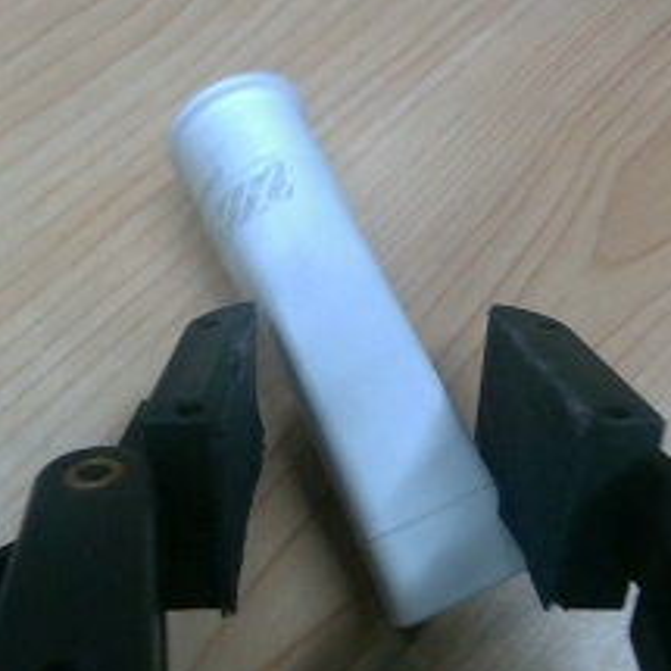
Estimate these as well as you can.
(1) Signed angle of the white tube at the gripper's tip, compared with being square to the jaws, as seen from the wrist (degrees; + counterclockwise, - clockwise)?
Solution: 30
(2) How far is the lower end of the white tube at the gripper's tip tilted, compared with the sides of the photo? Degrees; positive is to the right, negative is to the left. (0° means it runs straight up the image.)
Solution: 27
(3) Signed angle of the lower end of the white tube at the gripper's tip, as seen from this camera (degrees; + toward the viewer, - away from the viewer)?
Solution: 13
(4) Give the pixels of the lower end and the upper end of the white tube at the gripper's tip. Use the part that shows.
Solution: (473, 595) and (209, 86)
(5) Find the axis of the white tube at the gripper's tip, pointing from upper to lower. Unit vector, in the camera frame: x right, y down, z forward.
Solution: x=0.45, y=0.87, z=-0.20
